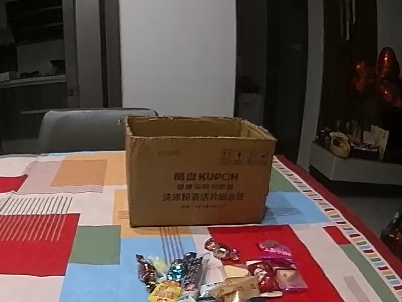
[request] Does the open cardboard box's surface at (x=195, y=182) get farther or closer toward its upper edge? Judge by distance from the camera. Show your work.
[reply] Normal (right, down, forward): [0.24, 0.32, -0.92]
Result: Closer
